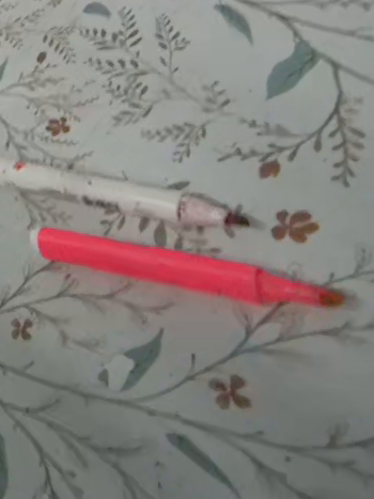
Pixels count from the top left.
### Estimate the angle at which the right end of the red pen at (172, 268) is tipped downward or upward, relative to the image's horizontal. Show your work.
Ends: right (344, 303); left (32, 240)
Result: 11° down.

